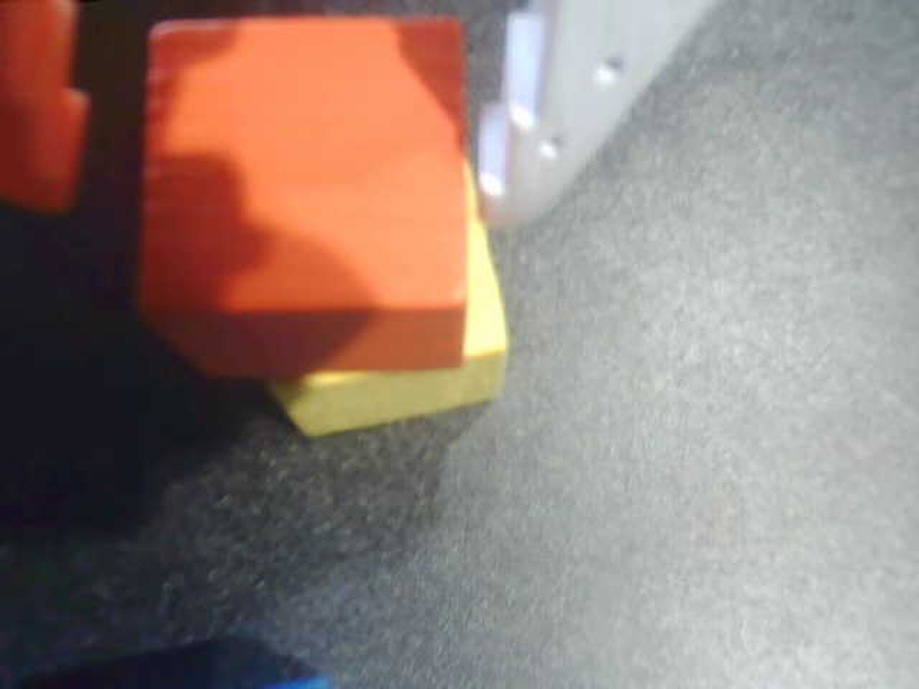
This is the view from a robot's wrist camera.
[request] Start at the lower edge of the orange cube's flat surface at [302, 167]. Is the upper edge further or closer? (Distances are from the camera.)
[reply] Further
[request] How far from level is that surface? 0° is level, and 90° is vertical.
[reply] 6°
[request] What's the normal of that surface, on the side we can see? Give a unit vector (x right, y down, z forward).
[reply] [0.03, -0.18, -0.98]
